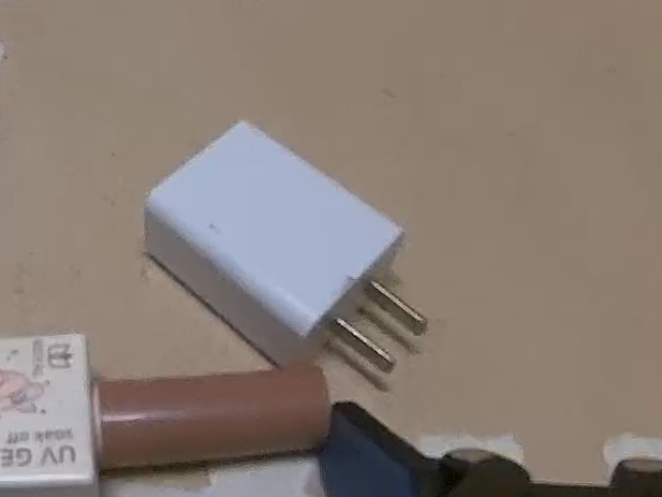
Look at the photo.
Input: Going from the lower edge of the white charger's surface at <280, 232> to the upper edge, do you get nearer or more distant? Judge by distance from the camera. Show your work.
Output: Normal (right, down, forward): (0.14, -0.56, -0.82)
Result: More distant
